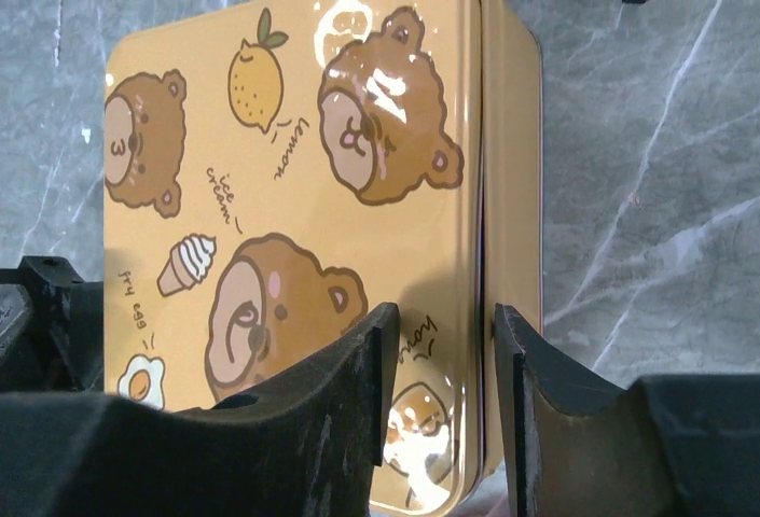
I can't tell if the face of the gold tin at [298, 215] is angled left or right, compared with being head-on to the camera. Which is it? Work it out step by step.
Normal (right, down, forward): (-0.56, 0.03, -0.83)
Result: Left
